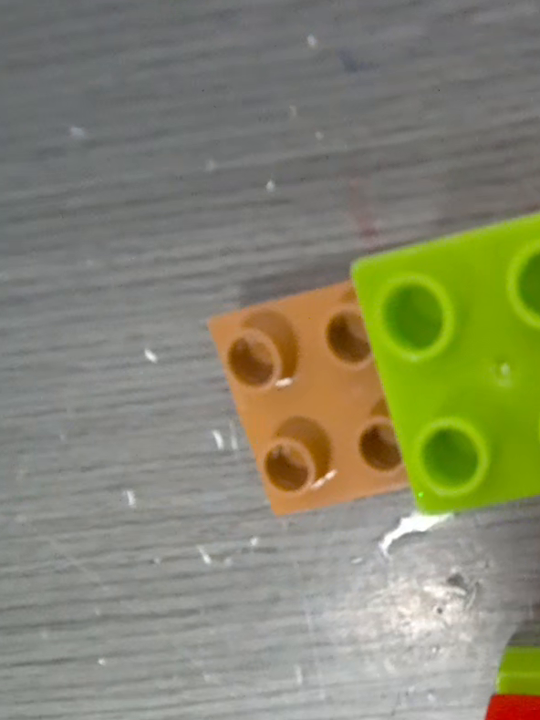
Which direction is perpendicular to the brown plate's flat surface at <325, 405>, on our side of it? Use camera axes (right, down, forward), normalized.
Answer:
[-0.51, 0.10, -0.85]
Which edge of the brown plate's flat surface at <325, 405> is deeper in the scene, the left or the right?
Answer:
left
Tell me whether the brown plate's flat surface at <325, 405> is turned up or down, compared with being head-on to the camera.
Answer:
down
